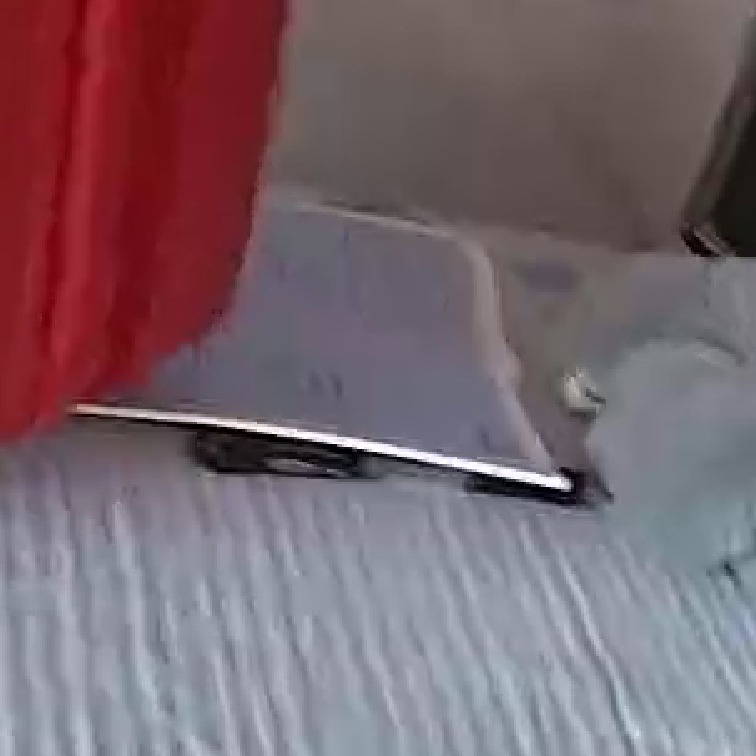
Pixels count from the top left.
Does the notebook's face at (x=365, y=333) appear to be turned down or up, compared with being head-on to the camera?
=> Up.
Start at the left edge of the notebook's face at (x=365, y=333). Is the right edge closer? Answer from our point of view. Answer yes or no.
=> No.
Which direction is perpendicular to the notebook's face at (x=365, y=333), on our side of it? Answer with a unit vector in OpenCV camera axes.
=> [0.26, -0.81, -0.52]
